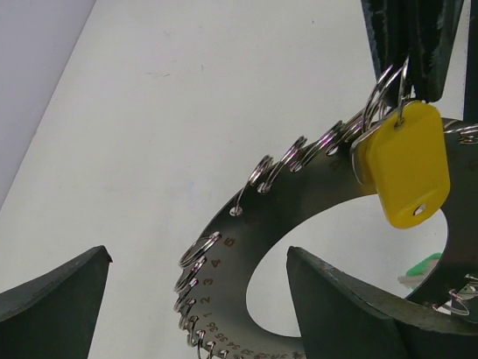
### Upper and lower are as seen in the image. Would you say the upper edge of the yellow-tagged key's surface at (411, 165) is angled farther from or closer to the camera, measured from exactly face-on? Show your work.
Normal (right, down, forward): x=0.29, y=0.41, z=-0.86
Result: closer

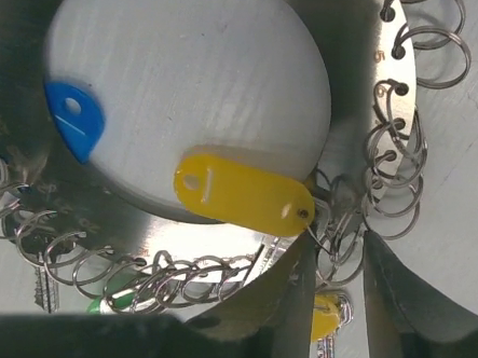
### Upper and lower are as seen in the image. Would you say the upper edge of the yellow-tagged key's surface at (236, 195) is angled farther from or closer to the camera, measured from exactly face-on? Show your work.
Normal (right, down, forward): x=-0.26, y=0.27, z=-0.93
Result: closer

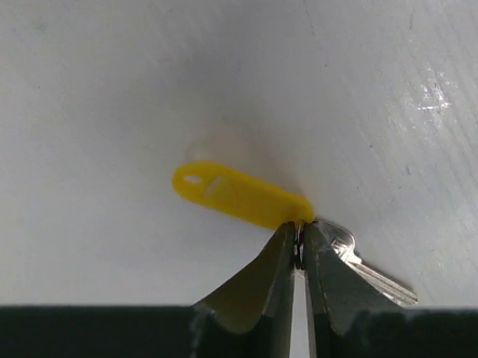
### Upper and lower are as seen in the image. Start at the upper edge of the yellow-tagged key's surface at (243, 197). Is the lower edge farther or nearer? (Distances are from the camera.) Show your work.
Normal (right, down, forward): x=-0.20, y=0.44, z=-0.87
Result: farther

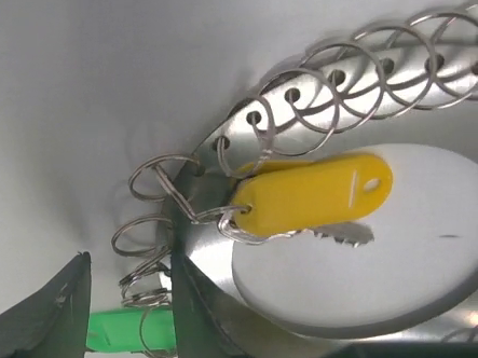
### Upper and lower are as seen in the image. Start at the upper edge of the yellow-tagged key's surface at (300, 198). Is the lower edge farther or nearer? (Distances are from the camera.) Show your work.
Normal (right, down, forward): x=0.04, y=0.36, z=-0.93
Result: farther

